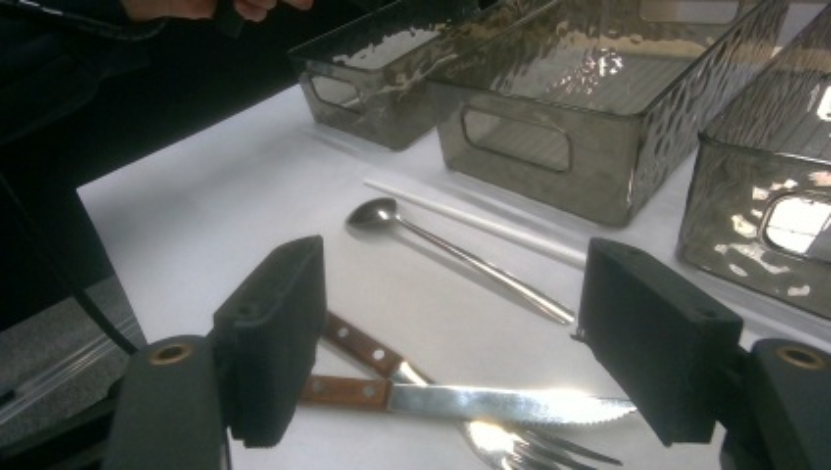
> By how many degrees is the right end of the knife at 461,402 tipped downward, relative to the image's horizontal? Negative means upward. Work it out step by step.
Ends: right 634,414; left 302,390
Result: 4
